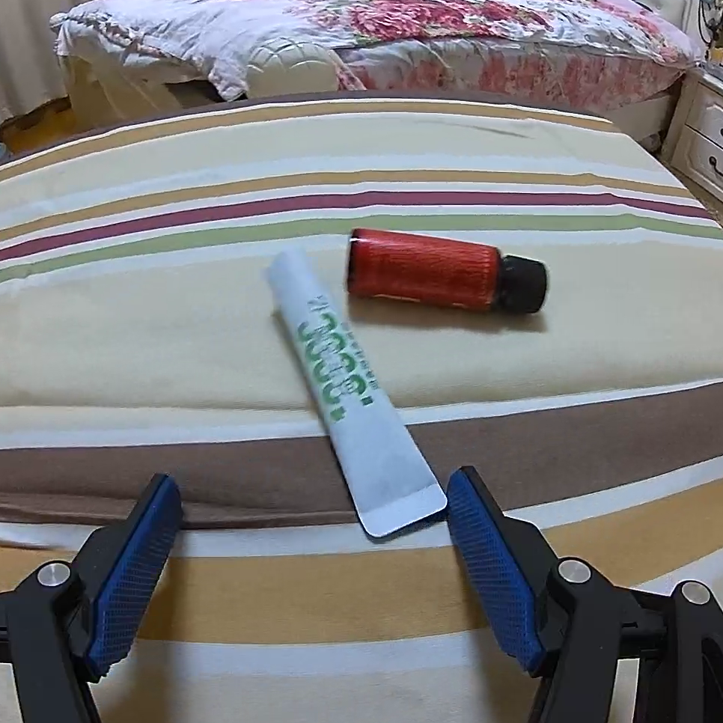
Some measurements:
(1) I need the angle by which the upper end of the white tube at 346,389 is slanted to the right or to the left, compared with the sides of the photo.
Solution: Left by 26°
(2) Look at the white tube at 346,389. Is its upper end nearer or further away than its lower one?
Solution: Further away
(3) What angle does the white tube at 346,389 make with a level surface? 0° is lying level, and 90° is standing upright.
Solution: 6°
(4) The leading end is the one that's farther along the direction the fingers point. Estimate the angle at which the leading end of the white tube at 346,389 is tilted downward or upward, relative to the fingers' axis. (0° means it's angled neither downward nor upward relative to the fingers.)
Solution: Up by 44°
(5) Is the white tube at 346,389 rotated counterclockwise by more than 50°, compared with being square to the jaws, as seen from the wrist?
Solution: Nope
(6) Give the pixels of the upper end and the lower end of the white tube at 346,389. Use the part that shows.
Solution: 280,254 and 410,525
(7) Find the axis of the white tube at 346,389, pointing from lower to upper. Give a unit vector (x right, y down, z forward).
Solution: (-0.41, -0.80, 0.44)
